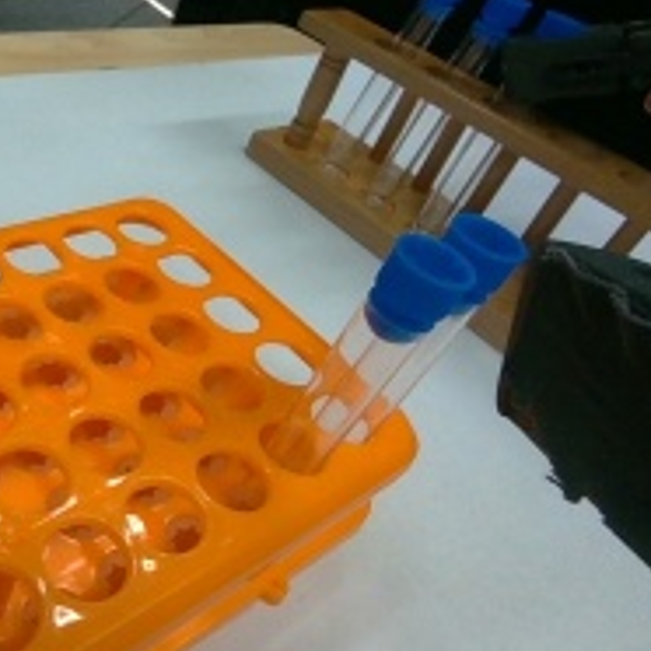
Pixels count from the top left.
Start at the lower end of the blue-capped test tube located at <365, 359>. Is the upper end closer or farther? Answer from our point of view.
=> closer
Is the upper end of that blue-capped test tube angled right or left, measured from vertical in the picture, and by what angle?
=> 38 degrees right
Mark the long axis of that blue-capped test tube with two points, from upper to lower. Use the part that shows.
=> <451, 249> and <282, 465>
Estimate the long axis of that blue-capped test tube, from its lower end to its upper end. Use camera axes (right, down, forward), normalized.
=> (0.42, -0.63, -0.66)
